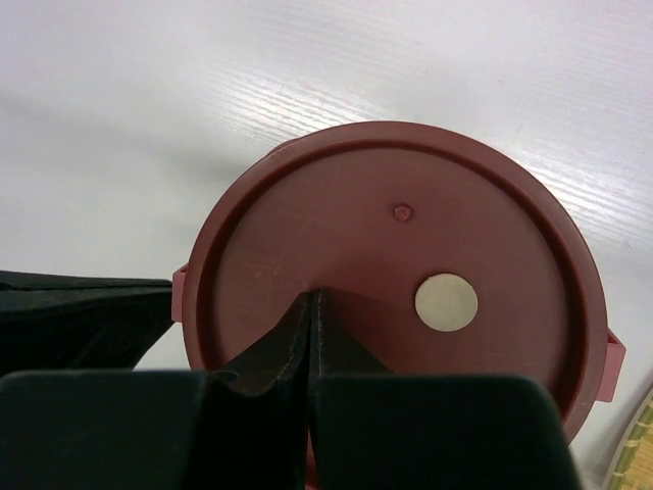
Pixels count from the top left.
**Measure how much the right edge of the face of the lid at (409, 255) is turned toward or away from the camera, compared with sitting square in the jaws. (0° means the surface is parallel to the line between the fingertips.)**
toward by 12°

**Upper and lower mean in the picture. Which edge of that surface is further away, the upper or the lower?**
lower

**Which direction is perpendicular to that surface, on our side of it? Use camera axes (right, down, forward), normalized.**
(-0.22, 0.16, -0.96)

